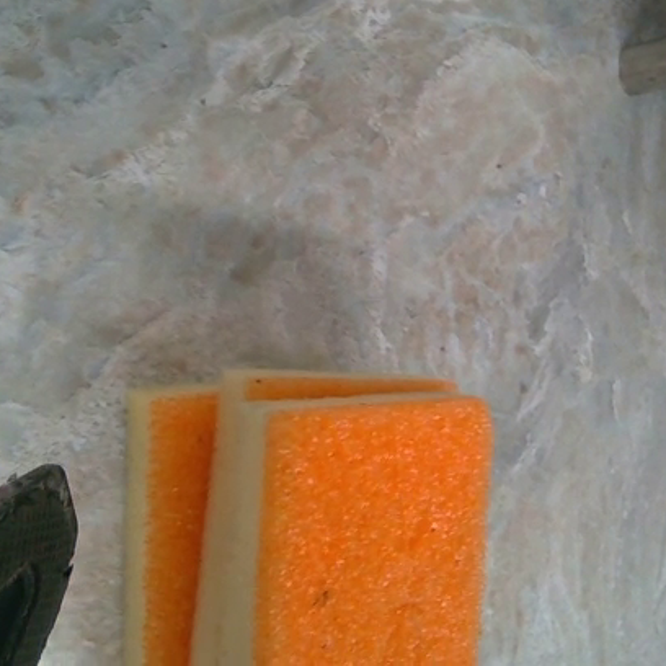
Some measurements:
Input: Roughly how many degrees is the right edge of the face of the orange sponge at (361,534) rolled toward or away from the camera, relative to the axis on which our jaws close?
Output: away by 39 deg
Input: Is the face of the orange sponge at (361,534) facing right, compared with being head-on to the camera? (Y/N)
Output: Y
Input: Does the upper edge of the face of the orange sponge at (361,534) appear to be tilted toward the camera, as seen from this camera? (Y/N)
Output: Y
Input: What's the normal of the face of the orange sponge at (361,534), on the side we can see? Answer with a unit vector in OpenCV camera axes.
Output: x=0.58, y=0.07, z=-0.82
